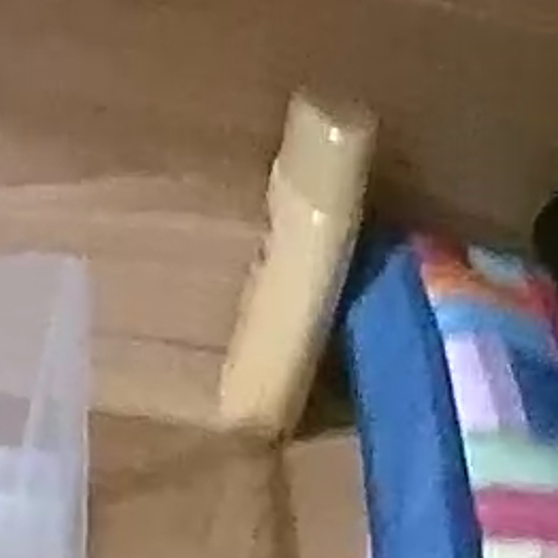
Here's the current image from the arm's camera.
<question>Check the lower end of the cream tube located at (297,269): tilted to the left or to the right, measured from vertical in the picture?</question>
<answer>Left.</answer>
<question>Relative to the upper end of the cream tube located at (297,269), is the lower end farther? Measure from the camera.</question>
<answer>Yes.</answer>
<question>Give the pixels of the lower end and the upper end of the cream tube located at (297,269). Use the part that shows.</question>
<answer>(250,437) and (336,99)</answer>
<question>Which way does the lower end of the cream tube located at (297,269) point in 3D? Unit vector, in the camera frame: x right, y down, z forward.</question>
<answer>[-0.24, 0.85, 0.47]</answer>
